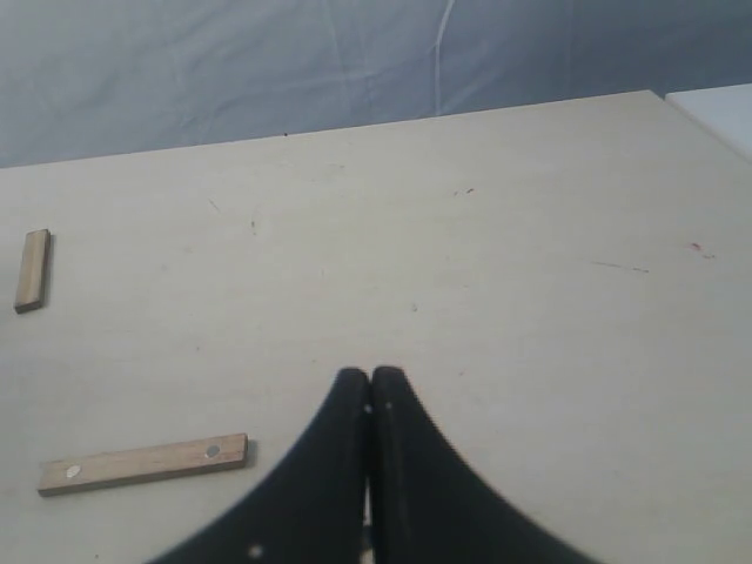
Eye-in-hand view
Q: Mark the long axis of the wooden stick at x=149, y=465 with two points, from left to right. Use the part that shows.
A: x=38, y=482 and x=247, y=448
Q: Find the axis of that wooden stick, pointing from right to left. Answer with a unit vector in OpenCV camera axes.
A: (-0.99, 0.15, -0.04)
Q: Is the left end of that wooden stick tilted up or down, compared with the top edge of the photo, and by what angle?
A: down by 9 deg
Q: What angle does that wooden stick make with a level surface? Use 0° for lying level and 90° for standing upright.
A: 0 deg
